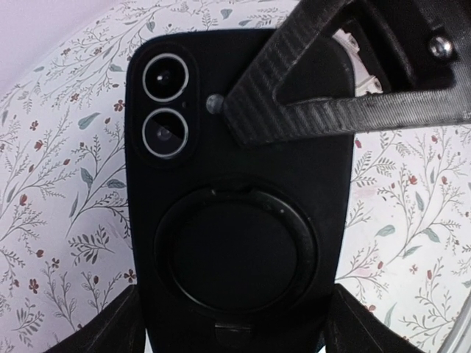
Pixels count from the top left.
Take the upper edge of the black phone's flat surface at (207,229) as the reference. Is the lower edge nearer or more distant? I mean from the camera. more distant
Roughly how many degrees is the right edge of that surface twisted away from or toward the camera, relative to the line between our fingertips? toward by 3°
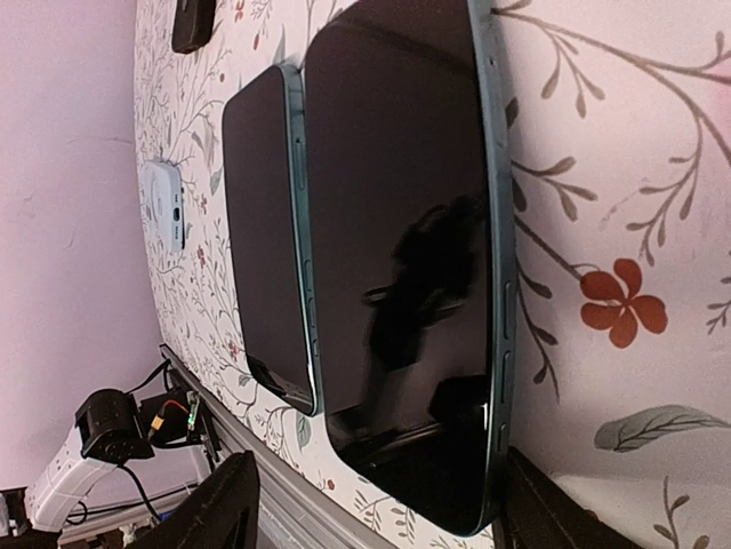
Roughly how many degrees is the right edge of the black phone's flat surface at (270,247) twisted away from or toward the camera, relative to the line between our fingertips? toward by 49°
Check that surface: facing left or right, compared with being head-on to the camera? left
